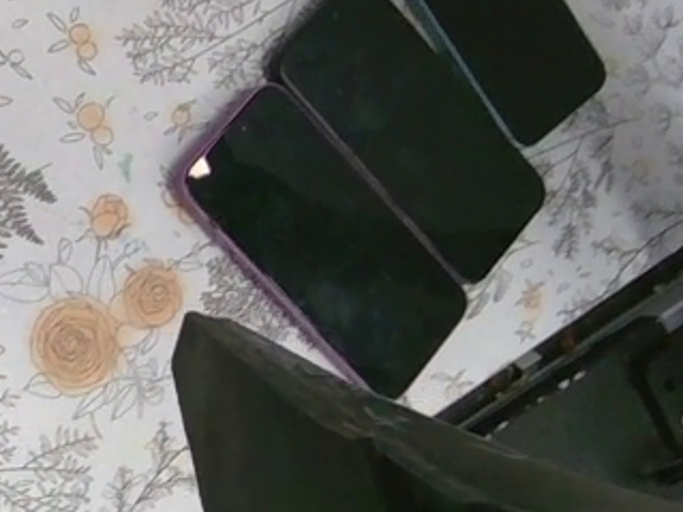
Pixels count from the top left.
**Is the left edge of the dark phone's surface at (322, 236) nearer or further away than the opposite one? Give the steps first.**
Normal (right, down, forward): x=0.59, y=-0.04, z=-0.80
Result: nearer

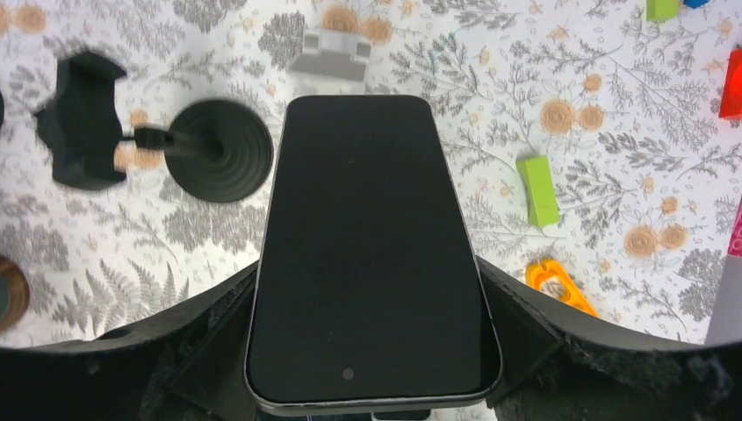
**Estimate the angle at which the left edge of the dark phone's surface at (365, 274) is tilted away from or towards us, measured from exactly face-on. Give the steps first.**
Normal (right, down, forward): x=0.02, y=-0.66, z=-0.75
Result: 0°

